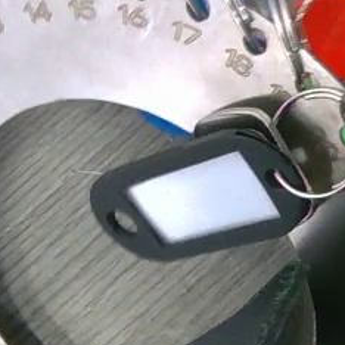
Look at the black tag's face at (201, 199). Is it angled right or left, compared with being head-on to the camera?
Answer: Left.
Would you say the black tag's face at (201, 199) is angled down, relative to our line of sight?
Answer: Yes.
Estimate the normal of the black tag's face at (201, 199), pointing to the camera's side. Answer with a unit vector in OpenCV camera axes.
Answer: [-0.46, 0.49, -0.74]
